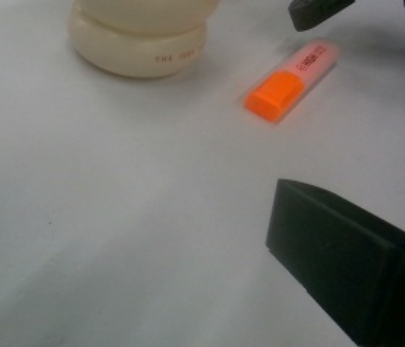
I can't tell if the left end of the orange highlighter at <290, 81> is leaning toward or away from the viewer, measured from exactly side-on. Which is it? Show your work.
Ends: left <254, 115>; right <331, 42>
Axis, right to left (right, down, forward): x=-0.52, y=0.54, z=-0.66
Result: Toward

